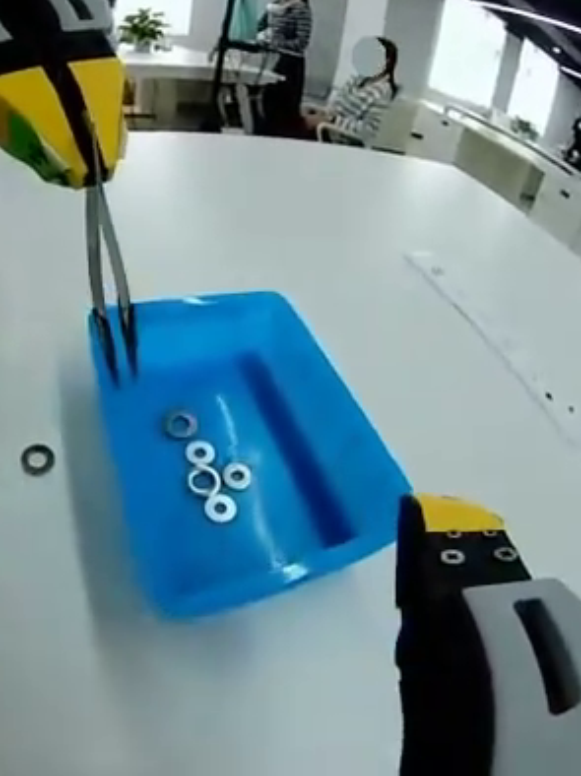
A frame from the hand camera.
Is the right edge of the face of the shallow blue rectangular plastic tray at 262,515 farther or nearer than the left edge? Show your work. Normal (right, down, forward): x=0.24, y=-0.64, z=-0.72
Result: Farther
